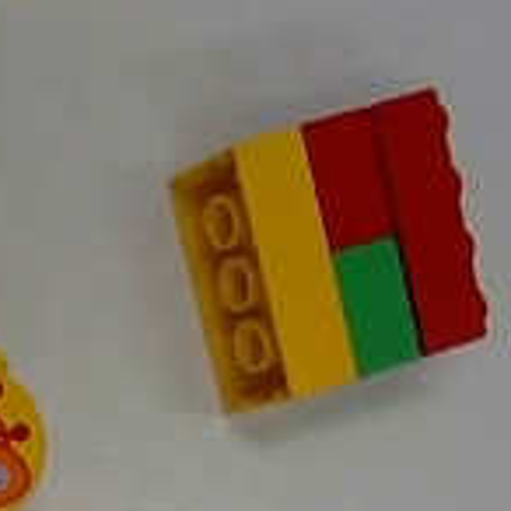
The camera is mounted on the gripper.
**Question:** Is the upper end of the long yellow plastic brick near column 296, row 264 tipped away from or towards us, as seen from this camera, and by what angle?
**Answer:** away from us by 3 deg

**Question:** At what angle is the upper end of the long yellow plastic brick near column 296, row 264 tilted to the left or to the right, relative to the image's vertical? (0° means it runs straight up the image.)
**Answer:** to the left by 13 deg

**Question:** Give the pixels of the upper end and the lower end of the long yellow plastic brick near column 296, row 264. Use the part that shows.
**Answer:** column 267, row 136 and column 324, row 388

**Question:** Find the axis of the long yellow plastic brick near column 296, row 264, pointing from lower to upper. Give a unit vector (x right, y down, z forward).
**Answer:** x=-0.27, y=-0.96, z=0.07

